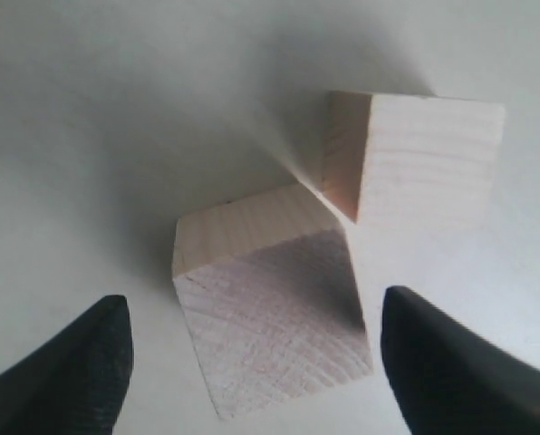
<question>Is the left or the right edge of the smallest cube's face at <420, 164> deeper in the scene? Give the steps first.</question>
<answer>Normal (right, down, forward): x=0.15, y=0.30, z=-0.94
Result: The right edge</answer>
